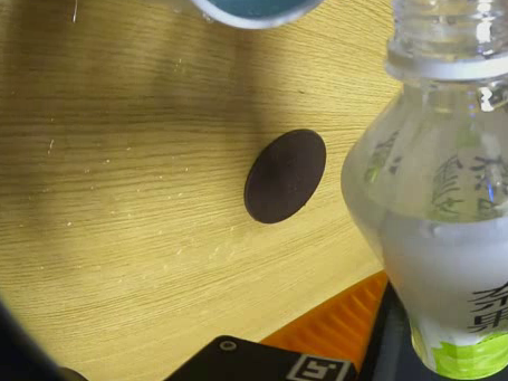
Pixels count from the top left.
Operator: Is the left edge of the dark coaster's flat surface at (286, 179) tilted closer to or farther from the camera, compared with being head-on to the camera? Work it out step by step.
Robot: Normal (right, down, forward): x=0.62, y=0.46, z=-0.64
Result: closer
